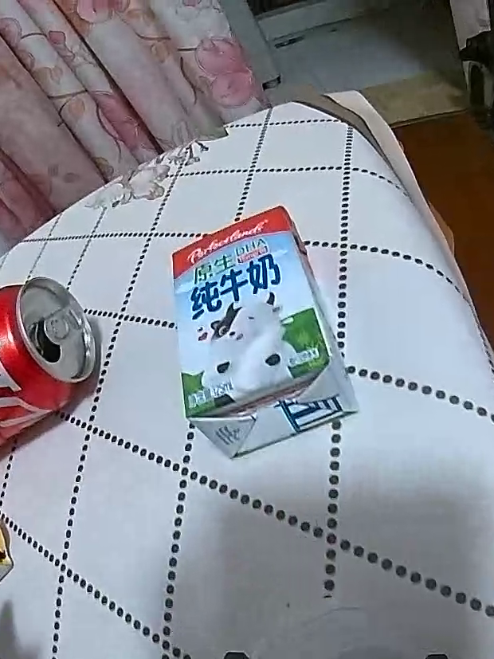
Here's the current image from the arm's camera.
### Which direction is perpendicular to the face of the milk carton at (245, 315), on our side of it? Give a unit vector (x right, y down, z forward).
(-0.41, -0.60, -0.69)

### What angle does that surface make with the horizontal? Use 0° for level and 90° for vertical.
1°

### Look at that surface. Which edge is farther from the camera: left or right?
left

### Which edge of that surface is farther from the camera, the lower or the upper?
upper

